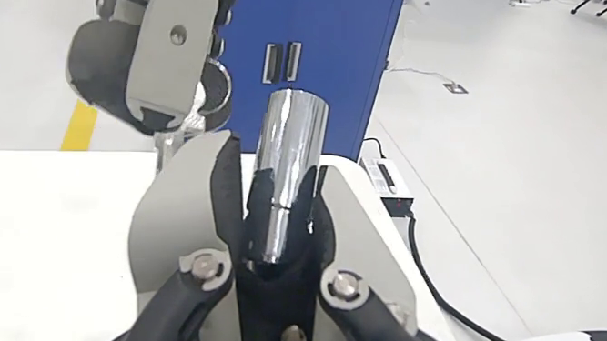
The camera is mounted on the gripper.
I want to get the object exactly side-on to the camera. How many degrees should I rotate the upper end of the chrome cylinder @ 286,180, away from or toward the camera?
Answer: turn it toward the camera by 15 deg
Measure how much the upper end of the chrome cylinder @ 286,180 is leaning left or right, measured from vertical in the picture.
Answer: right by 10 deg
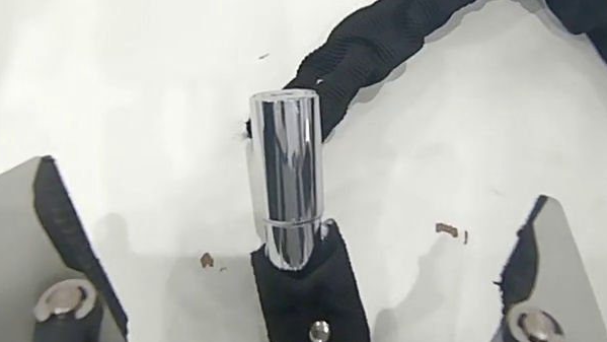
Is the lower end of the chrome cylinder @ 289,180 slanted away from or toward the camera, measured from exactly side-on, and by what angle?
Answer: away from the camera by 17 deg
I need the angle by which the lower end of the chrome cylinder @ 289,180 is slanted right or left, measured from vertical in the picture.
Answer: right by 5 deg
